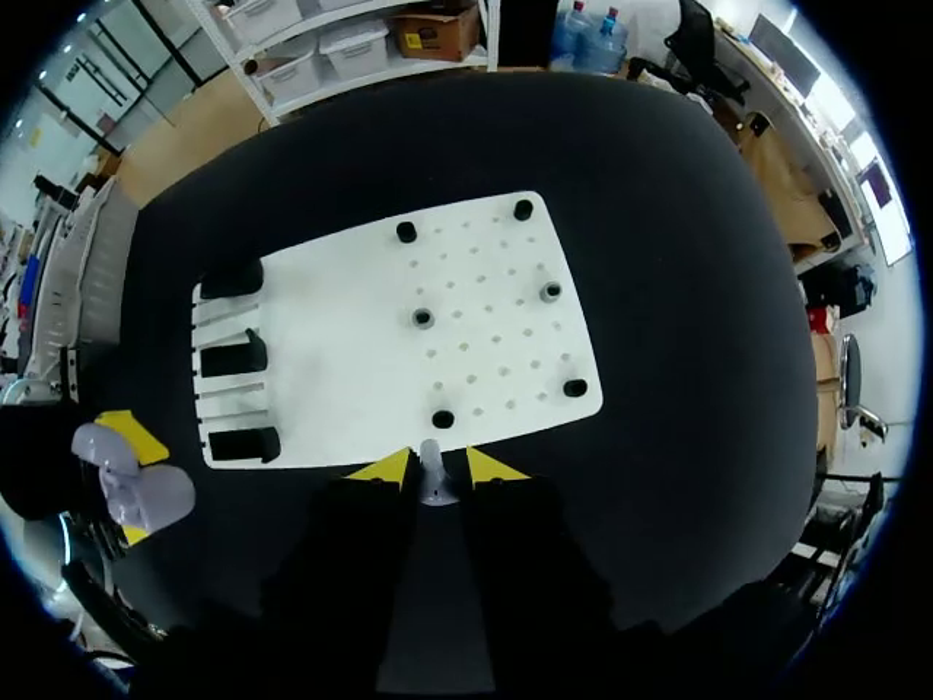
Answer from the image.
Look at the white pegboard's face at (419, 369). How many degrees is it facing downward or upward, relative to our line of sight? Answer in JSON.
{"direction": "up", "degrees": 4}
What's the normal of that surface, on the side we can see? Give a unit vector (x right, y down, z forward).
x=0.02, y=-0.12, z=-0.99
